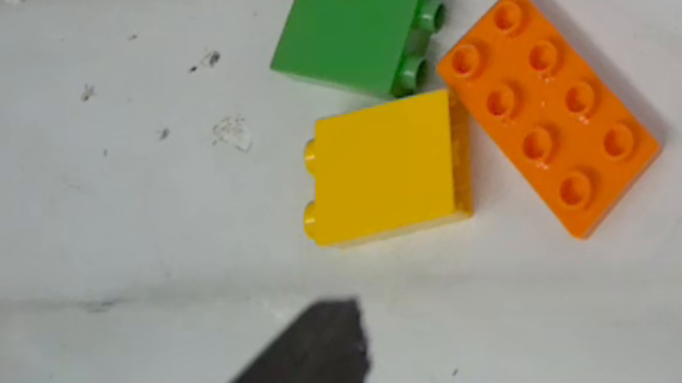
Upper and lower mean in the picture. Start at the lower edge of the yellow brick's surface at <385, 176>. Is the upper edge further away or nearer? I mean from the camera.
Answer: further away
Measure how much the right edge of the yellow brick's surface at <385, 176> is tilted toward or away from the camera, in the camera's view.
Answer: 23° toward
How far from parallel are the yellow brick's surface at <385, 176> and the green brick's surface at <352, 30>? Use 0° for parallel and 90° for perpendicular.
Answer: 1°
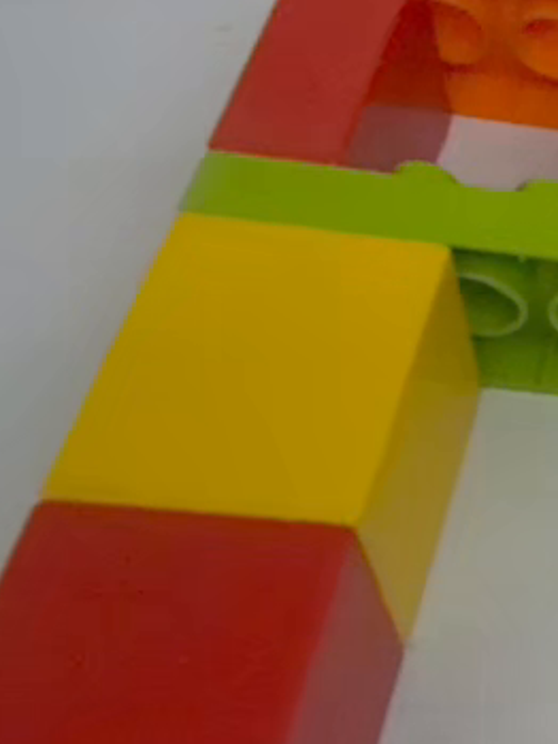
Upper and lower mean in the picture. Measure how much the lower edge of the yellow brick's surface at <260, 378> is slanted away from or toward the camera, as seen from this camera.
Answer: 35° toward
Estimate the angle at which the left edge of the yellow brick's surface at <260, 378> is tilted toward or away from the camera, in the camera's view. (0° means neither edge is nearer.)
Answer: 15° away
